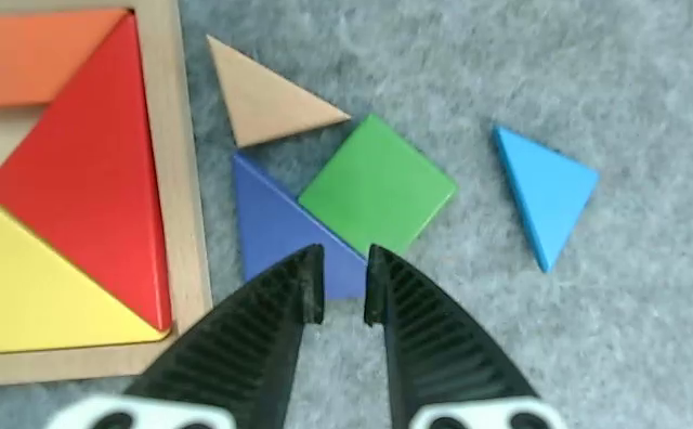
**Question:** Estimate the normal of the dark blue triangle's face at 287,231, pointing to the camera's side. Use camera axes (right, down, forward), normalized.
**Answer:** x=-0.02, y=0.18, z=-0.98

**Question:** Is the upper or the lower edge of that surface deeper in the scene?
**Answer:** Lower.

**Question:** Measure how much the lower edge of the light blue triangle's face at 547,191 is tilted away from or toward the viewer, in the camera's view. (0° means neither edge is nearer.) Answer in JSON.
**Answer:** {"direction": "away", "degrees": 8}

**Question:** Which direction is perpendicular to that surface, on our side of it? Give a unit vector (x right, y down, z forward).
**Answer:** x=-0.01, y=0.18, z=-0.98

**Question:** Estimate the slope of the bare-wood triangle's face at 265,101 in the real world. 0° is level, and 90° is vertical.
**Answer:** 3°.

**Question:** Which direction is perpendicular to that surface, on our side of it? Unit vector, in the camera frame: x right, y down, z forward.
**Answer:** x=0.01, y=0.15, z=-0.99

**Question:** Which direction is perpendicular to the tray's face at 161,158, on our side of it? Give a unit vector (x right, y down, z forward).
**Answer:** x=0.00, y=0.20, z=-0.98

